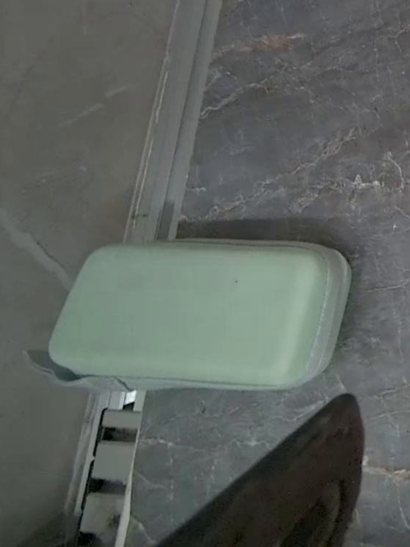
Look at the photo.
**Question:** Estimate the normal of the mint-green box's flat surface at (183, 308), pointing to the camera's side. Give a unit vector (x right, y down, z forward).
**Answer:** [-0.71, -0.14, -0.69]

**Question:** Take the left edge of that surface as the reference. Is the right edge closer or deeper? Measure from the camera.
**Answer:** closer

